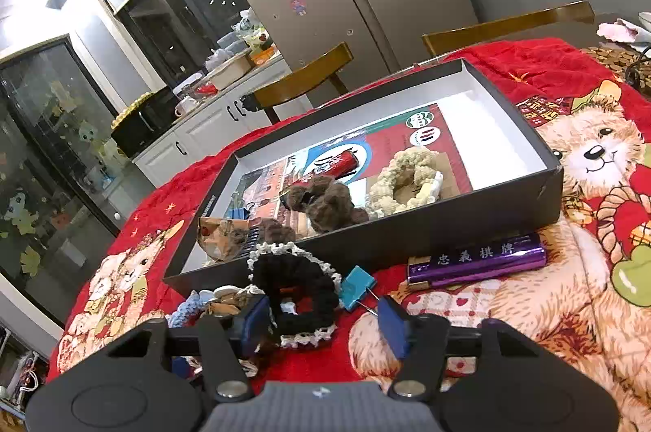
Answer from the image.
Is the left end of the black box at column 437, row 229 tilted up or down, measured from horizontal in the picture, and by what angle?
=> Down by 15 degrees.
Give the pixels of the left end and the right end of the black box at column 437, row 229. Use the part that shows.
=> column 302, row 262 and column 567, row 192
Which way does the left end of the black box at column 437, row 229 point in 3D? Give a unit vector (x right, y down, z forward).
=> (-0.87, 0.27, 0.41)
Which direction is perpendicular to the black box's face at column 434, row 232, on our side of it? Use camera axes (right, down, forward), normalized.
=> (-0.15, 0.65, -0.75)
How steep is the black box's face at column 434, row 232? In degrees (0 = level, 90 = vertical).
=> 85 degrees.
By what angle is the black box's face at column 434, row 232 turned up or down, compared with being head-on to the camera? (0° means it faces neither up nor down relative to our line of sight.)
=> Down by 44 degrees.
